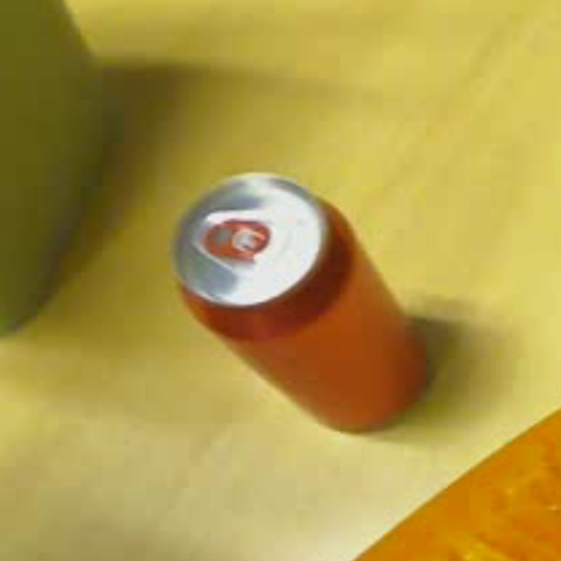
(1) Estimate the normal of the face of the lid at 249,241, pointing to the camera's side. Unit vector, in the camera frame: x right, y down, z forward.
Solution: (-0.28, -0.45, -0.85)
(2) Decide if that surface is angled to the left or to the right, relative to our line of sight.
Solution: to the left
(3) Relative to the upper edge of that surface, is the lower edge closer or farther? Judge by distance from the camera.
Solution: closer
